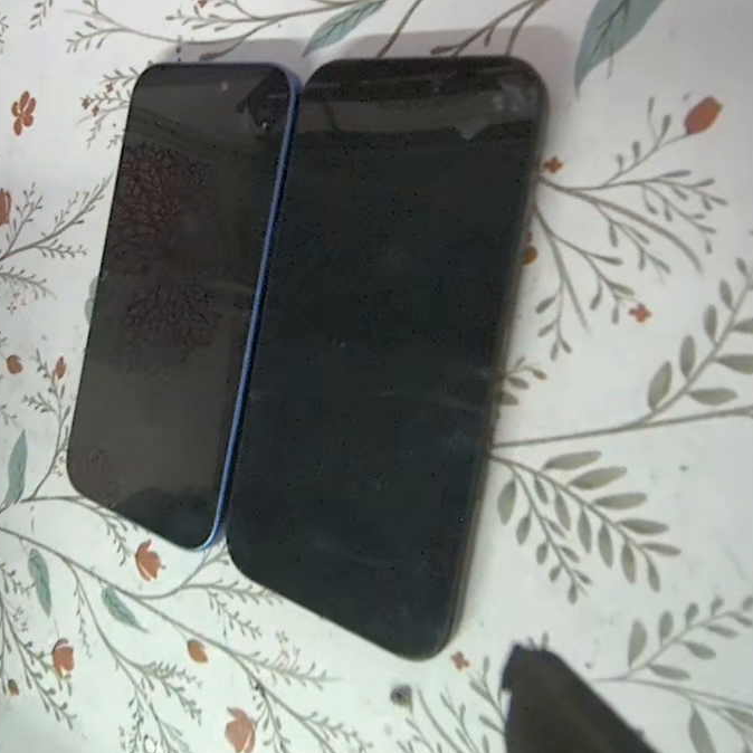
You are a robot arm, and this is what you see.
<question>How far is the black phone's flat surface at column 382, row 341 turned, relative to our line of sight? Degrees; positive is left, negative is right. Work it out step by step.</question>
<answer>Normal (right, down, forward): x=-0.43, y=0.00, z=-0.90
Result: 25</answer>
